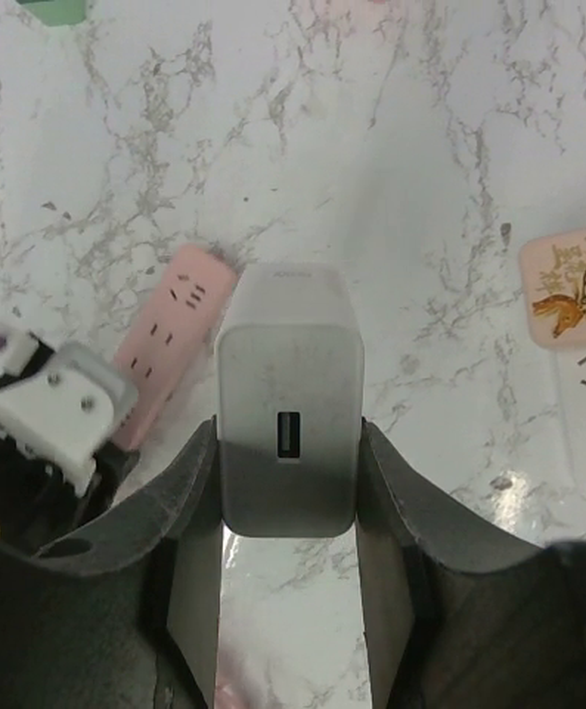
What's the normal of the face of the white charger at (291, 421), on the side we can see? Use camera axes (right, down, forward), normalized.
(0.00, 0.39, -0.92)
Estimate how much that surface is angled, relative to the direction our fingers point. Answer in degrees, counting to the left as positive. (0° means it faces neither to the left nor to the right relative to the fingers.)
-1
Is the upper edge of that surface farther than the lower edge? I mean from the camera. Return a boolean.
False
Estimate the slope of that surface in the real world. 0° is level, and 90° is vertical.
31 deg
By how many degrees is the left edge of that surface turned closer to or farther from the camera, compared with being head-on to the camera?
0 deg
